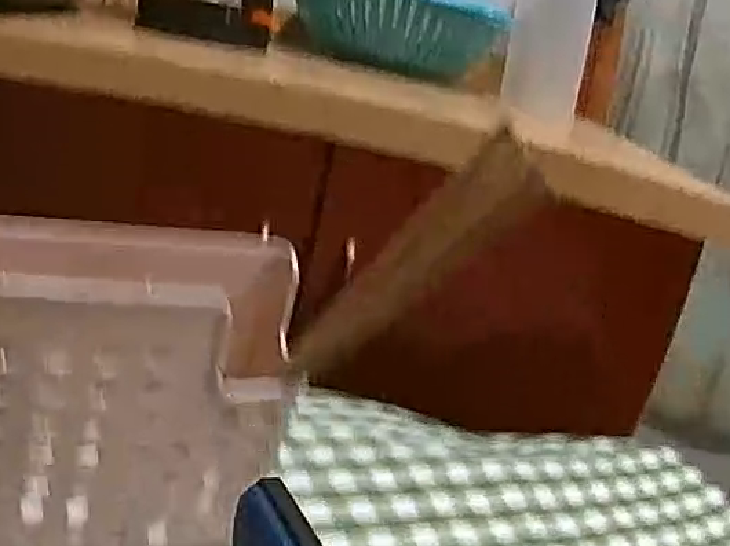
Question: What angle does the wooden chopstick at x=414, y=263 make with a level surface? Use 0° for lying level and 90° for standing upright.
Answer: 58 degrees.

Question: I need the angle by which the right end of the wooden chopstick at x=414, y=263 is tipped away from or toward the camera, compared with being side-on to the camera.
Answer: Toward by 13 degrees.

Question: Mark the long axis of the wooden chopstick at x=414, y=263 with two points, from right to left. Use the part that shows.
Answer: x=531, y=151 and x=291, y=370

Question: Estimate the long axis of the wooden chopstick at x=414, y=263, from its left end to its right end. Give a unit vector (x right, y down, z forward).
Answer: [0.73, -0.64, -0.26]

